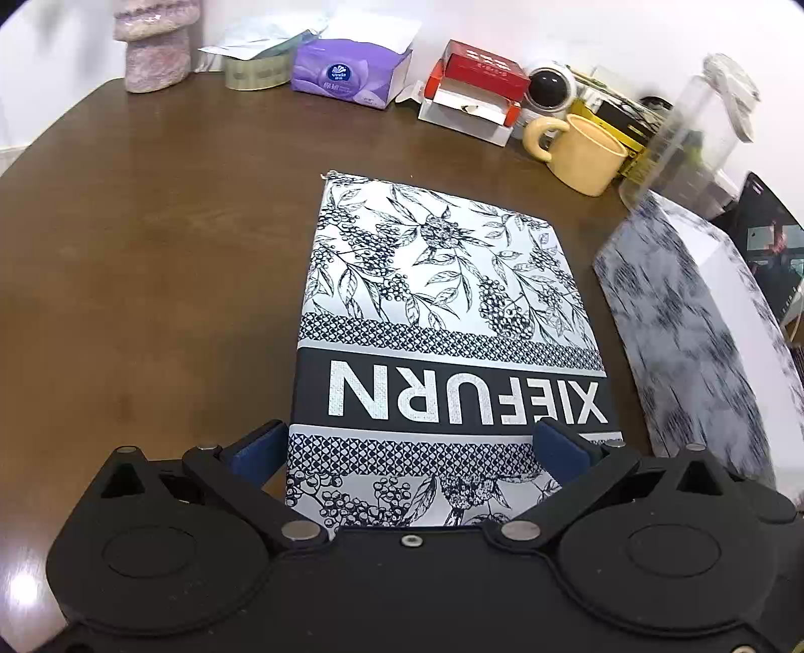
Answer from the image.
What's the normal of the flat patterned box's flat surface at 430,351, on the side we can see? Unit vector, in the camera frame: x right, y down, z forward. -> (0.26, -0.52, -0.81)
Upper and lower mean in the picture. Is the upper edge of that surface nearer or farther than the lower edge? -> farther
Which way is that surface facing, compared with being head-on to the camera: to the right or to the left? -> to the right
